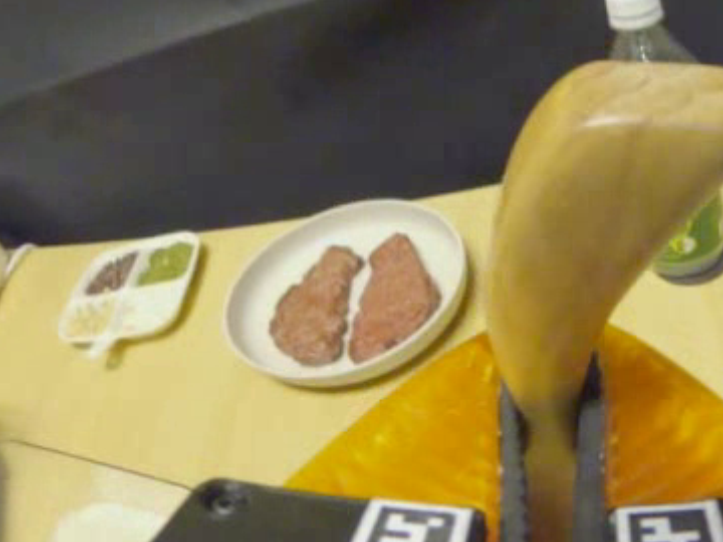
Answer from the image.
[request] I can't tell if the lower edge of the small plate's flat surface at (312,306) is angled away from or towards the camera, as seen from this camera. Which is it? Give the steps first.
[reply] Normal (right, down, forward): [-0.43, -0.66, -0.62]
Result: Towards
